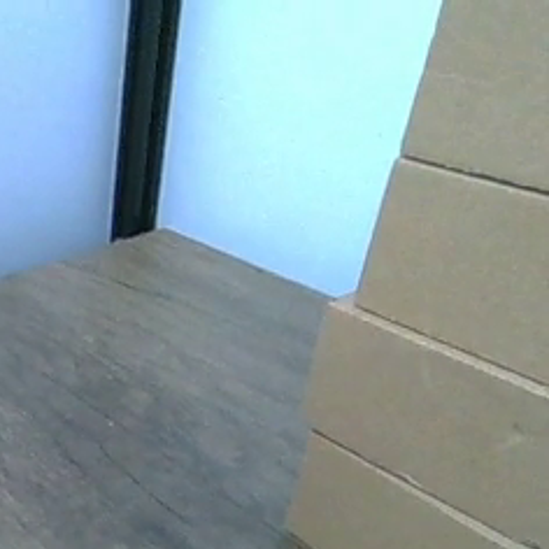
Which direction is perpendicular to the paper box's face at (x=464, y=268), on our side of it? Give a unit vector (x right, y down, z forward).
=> (-0.70, 0.19, -0.69)
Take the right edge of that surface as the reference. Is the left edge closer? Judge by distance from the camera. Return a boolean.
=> False
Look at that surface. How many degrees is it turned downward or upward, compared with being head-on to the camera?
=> Down by 13°
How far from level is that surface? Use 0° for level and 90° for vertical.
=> 89°
